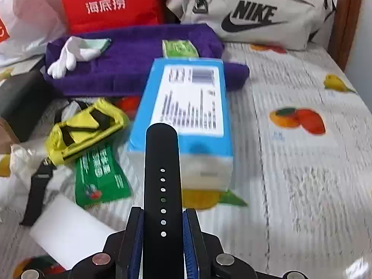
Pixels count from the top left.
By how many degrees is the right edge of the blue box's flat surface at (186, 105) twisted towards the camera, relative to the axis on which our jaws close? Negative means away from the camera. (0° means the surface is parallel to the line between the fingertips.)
5
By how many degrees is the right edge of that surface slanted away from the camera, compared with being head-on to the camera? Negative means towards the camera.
-2
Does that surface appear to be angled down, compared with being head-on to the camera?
nope
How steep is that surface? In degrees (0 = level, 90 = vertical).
2°
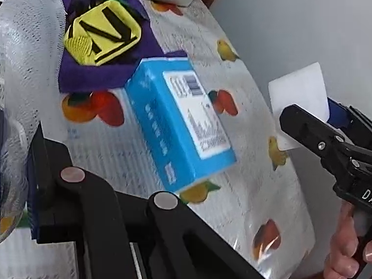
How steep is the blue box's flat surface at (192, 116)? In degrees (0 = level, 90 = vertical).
2°
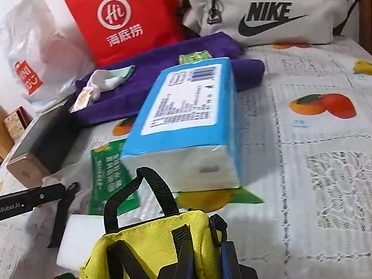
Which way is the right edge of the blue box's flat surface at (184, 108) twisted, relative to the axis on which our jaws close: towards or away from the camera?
towards the camera
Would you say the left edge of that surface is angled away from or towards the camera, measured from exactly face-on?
away from the camera
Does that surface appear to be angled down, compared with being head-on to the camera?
nope
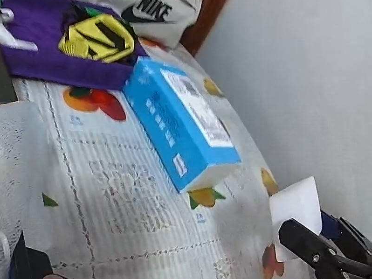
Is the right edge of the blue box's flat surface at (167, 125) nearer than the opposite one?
yep
